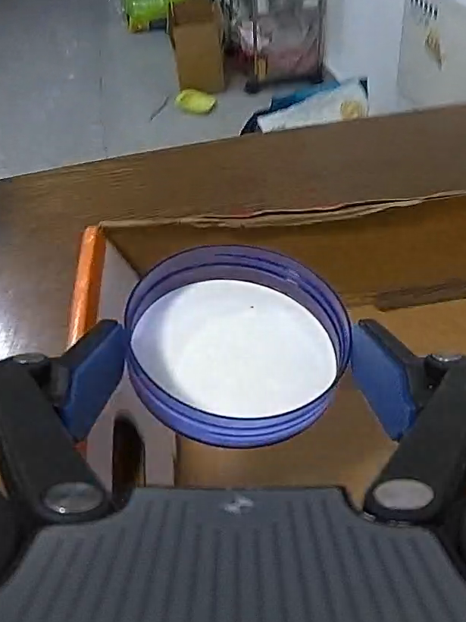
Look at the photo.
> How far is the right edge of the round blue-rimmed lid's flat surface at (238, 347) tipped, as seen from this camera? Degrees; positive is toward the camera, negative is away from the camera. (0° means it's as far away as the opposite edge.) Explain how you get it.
Normal (right, down, forward): x=-0.02, y=-0.65, z=-0.76
Result: 1
